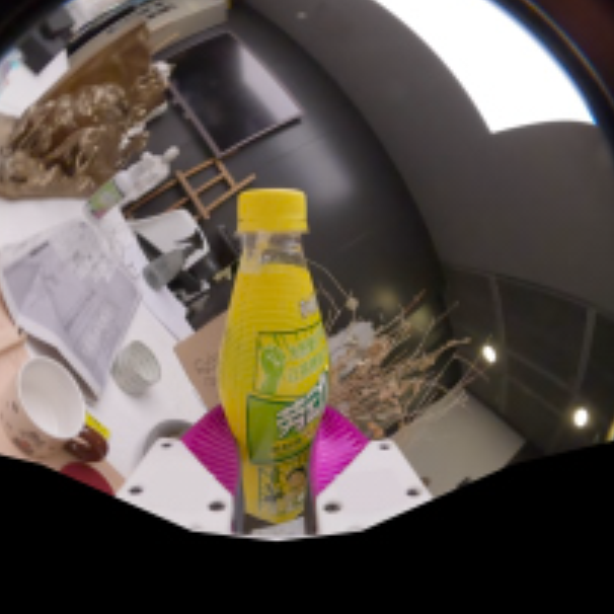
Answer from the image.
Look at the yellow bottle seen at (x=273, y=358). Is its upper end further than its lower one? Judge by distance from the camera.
nope

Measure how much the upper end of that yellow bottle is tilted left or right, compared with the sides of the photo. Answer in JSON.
{"direction": "left", "degrees": 2}

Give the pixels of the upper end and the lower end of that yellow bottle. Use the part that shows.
(x=268, y=189) and (x=280, y=521)

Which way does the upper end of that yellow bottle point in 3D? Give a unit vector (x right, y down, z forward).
x=-0.02, y=-0.99, z=-0.15

